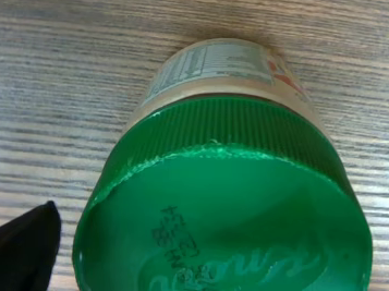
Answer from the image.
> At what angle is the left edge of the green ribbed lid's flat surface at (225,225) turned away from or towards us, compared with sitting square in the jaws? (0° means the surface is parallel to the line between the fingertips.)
0°
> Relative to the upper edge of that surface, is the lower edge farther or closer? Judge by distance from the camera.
farther
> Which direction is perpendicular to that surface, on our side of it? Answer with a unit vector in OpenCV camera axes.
x=-0.09, y=0.49, z=-0.87
